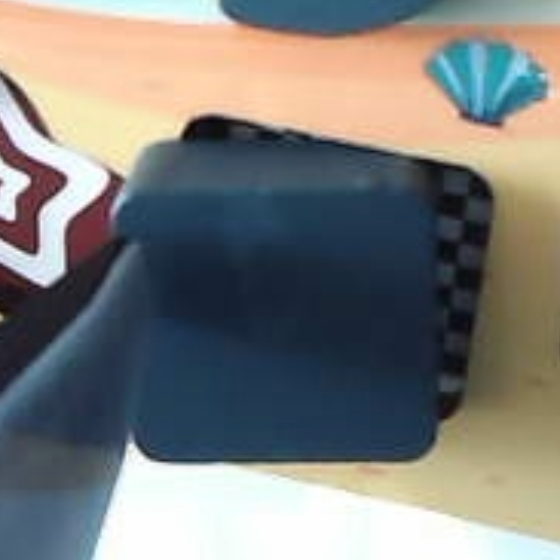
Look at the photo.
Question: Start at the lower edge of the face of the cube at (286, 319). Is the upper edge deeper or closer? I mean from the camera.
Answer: Closer.

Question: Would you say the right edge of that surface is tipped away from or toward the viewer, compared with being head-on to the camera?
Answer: Toward the viewer.

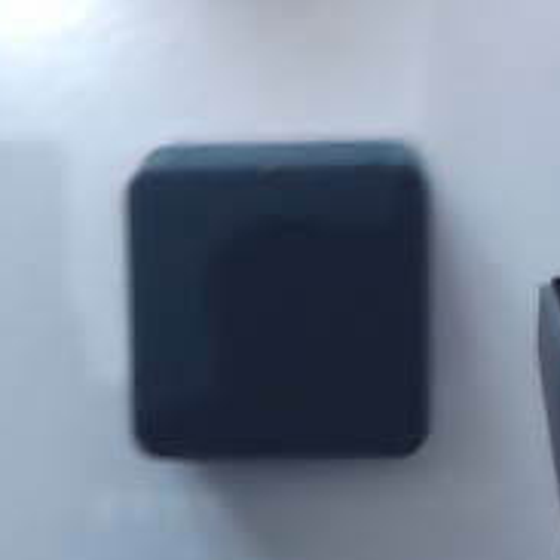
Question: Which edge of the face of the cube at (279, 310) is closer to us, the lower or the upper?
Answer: The upper edge.

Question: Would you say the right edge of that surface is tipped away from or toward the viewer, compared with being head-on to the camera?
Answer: Toward the viewer.

